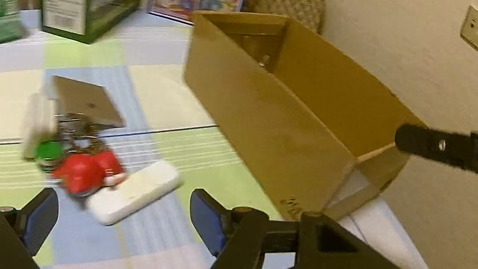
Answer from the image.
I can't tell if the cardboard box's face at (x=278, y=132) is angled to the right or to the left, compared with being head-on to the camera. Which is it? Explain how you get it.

Normal (right, down, forward): [-0.81, 0.17, -0.56]
Result: To the left.

